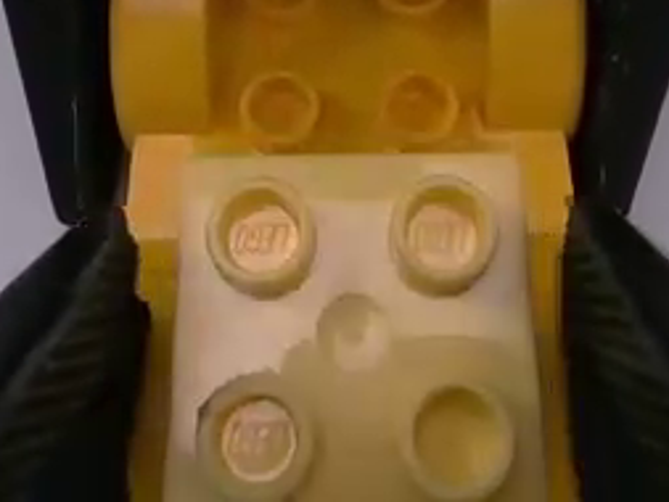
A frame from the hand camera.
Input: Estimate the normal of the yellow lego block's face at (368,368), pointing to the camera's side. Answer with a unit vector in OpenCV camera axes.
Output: (-0.05, -0.29, -0.96)
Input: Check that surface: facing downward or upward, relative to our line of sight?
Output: up
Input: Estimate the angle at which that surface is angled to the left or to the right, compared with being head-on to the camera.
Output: left by 1°
